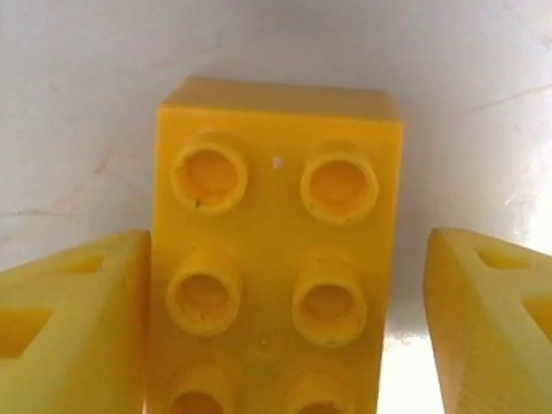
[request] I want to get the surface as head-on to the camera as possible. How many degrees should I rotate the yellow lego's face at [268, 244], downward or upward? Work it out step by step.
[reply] Normal (right, down, forward): [-0.03, 0.33, -0.94]
Result: turn it upward by 23°
